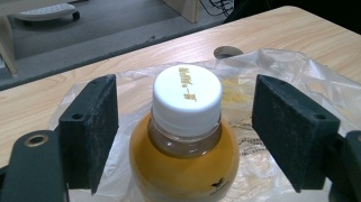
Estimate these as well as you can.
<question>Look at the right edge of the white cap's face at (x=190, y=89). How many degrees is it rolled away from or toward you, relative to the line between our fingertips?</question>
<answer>Toward me by 1 degree.</answer>
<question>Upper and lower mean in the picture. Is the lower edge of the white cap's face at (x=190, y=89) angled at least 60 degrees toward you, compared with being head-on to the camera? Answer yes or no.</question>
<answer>No.</answer>
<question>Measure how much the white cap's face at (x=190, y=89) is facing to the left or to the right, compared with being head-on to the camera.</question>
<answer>To the right by 5 degrees.</answer>
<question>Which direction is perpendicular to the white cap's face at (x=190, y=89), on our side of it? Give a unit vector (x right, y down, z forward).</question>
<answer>[0.04, -0.66, -0.75]</answer>
